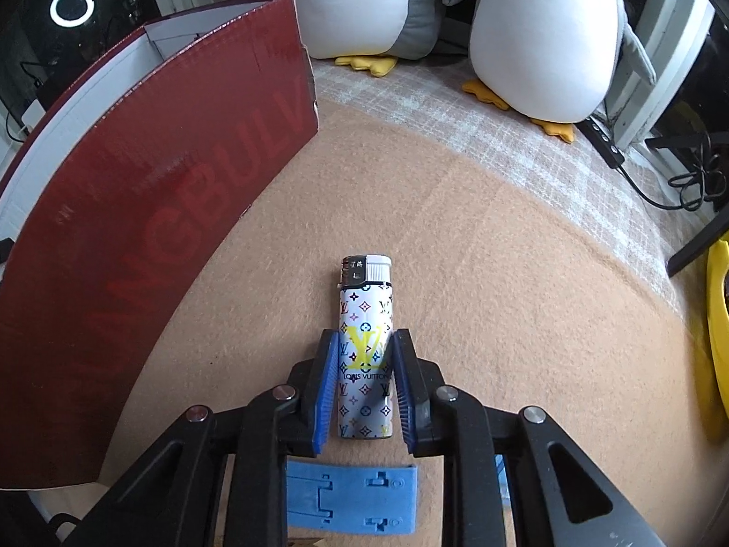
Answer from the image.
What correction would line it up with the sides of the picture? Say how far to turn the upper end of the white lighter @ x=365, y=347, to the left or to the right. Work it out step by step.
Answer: Ends: upper x=368, y=254; lower x=362, y=438
Result: Turn it 2 deg left.
